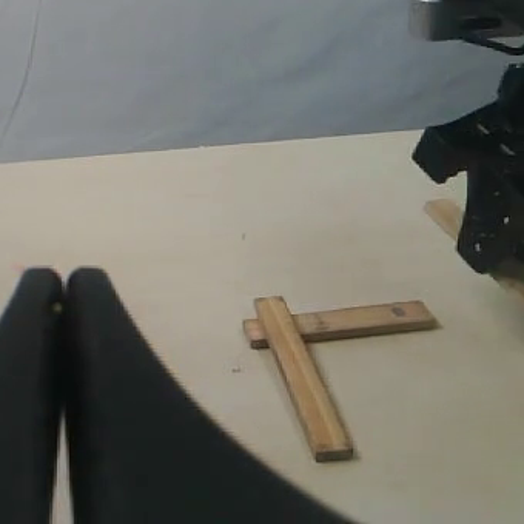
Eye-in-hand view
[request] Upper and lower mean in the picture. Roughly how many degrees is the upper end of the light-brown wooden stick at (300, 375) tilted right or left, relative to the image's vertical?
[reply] 23 degrees left.
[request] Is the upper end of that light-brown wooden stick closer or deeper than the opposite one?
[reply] Deeper.
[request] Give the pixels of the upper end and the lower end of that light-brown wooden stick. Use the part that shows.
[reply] (266, 295) and (337, 462)
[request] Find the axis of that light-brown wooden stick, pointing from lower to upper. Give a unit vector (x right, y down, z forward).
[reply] [-0.24, -0.59, 0.77]
